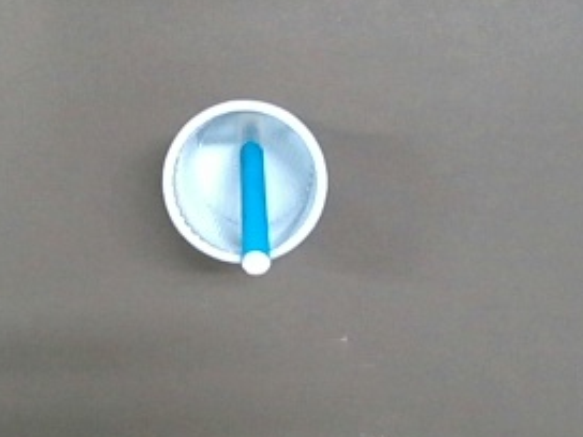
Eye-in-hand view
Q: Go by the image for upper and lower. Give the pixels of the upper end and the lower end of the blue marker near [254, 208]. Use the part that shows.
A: [250, 142] and [258, 275]
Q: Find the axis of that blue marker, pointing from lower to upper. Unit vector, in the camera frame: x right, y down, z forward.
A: [-0.07, -0.72, 0.69]
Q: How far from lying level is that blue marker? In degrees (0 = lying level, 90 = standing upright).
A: 52°.
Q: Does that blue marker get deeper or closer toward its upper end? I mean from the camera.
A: Deeper.
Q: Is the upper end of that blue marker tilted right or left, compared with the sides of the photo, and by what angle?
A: 3° left.
